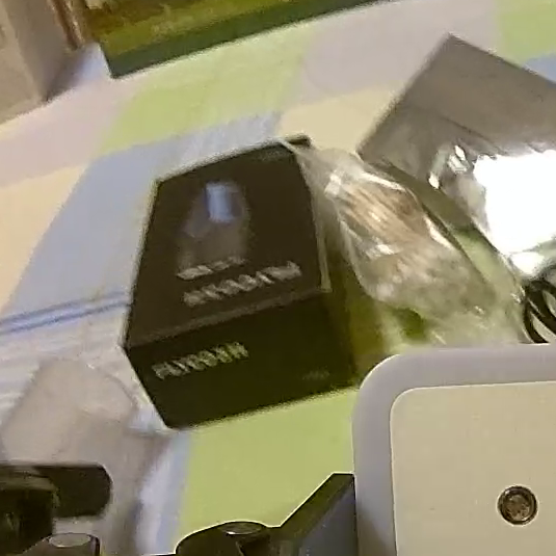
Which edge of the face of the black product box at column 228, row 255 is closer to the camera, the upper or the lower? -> Lower.
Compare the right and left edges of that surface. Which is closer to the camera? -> Right.
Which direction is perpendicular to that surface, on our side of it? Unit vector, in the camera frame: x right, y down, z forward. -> [-0.31, -0.76, -0.57]
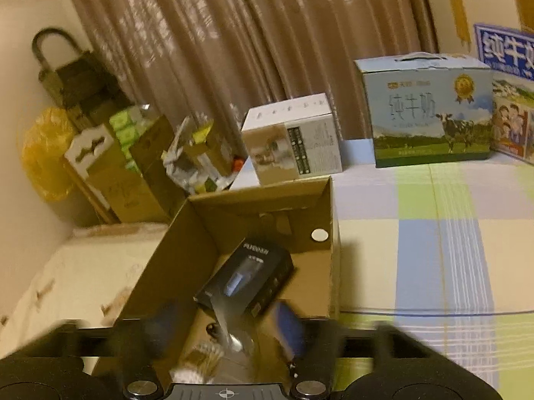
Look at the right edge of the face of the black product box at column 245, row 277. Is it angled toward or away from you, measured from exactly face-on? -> Toward.
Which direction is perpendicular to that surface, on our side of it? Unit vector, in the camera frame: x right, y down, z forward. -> [-0.24, -0.77, -0.59]
